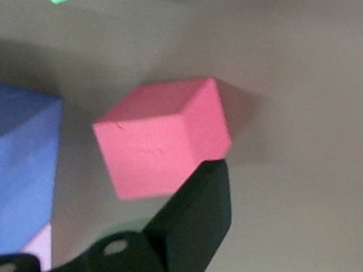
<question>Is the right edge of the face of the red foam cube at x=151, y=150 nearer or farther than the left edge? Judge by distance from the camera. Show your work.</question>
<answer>Normal (right, down, forward): [-0.37, 0.50, -0.78]
Result: nearer</answer>
